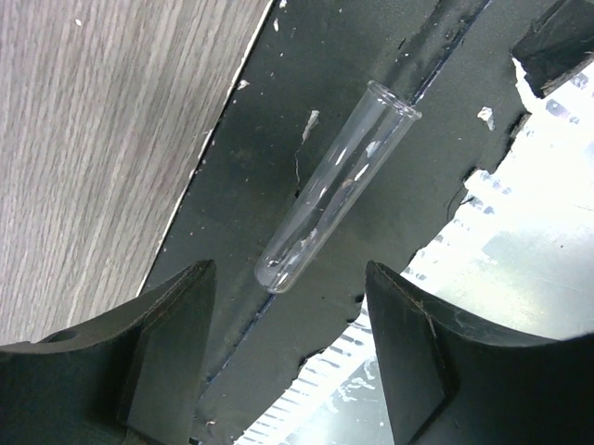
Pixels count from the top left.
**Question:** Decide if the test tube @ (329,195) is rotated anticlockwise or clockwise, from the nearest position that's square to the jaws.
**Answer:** Clockwise

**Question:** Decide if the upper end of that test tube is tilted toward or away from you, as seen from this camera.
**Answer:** Toward me

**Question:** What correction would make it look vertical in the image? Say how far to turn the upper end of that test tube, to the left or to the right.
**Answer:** Turn it to the left by 35 degrees

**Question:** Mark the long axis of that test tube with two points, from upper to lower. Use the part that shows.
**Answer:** (398,95) and (264,288)

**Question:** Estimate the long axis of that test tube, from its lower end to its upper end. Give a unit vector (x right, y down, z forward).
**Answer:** (0.49, -0.74, -0.46)

